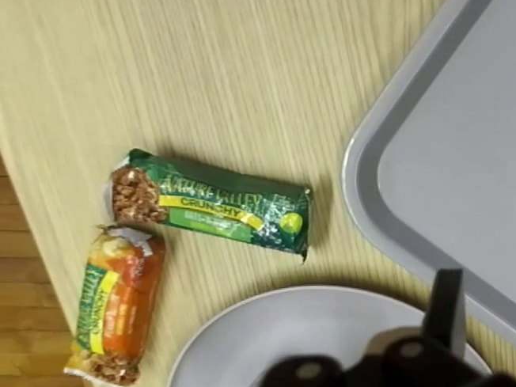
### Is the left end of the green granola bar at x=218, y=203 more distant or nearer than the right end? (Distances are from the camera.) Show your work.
Ends: left x=109, y=180; right x=313, y=223
Axis, right to left (right, down, forward): x=-0.92, y=-0.20, z=0.34
Result: more distant

